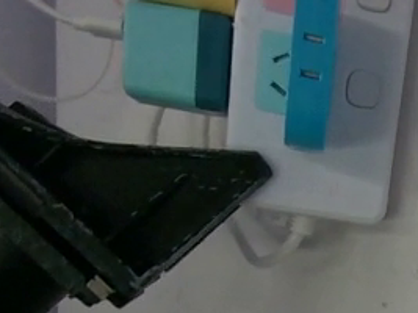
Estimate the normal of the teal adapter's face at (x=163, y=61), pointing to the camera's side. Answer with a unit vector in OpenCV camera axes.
[-0.37, 0.00, -0.93]
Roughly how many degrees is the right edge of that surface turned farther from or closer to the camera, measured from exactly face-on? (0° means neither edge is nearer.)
25° closer.
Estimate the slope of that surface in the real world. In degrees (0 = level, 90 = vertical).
39°.
